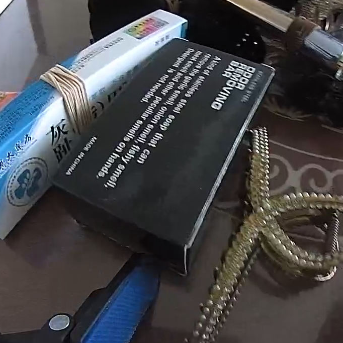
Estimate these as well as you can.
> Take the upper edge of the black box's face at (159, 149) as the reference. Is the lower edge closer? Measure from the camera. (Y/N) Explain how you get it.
Normal (right, down, forward): x=-0.03, y=-0.57, z=-0.82
Result: Y
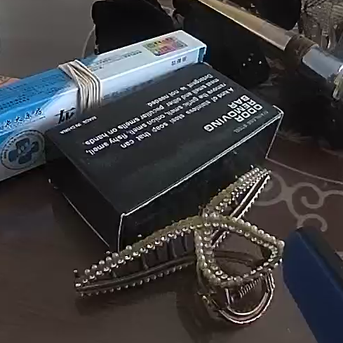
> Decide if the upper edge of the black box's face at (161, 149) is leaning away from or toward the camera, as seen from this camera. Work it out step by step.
Normal (right, down, forward): x=0.13, y=-0.67, z=-0.73
Result: Away
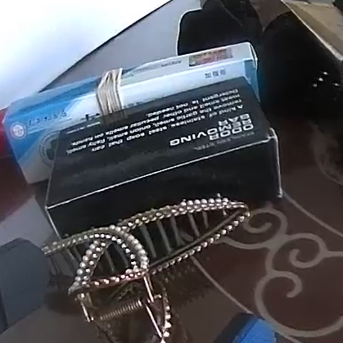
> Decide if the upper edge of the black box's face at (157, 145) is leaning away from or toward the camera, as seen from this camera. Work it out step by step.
Normal (right, down, forward): x=-0.26, y=-0.76, z=-0.59
Result: Away
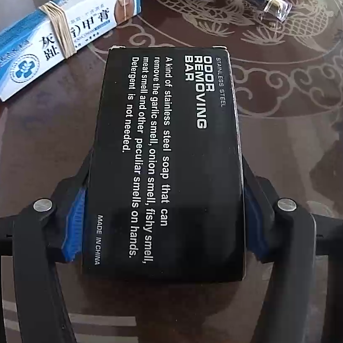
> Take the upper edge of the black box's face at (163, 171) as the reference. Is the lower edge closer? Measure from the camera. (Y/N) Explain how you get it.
Normal (right, down, forward): x=-0.02, y=-0.22, z=-0.97
Result: Y
